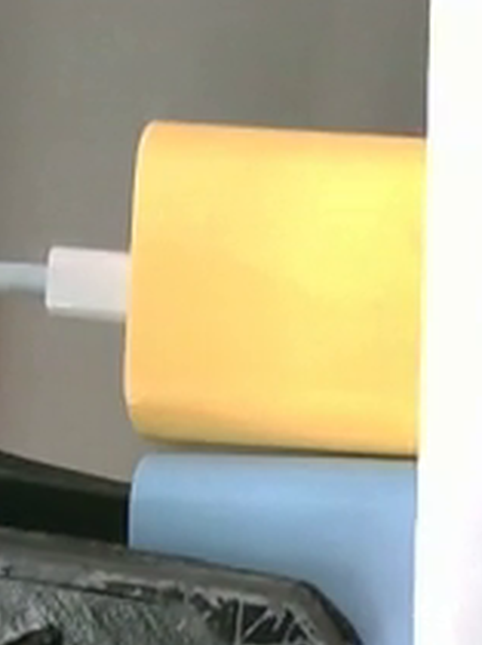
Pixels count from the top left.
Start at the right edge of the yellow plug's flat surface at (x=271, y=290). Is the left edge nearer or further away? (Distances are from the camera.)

further away

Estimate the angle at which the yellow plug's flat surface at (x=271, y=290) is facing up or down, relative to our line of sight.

15 deg up

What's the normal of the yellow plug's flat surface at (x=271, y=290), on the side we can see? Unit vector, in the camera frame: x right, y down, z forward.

[-0.32, -0.22, -0.92]

